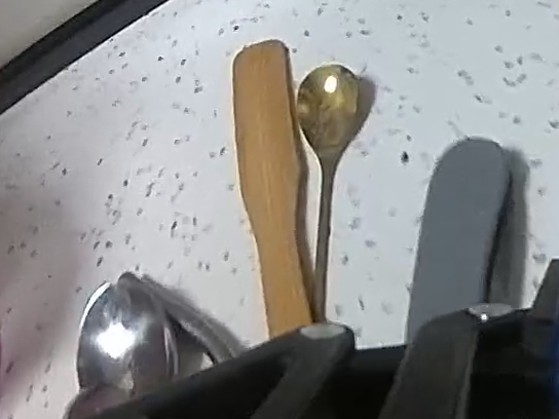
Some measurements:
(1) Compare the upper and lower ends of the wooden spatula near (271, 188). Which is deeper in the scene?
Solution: The upper end
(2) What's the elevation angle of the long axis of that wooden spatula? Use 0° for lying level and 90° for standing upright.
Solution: 1 deg
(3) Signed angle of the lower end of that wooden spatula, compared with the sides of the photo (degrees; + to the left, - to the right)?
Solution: -6
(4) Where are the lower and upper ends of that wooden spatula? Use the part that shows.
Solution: (291, 334) and (260, 41)
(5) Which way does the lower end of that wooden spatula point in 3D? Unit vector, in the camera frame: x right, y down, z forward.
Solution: (0.08, 0.73, -0.68)
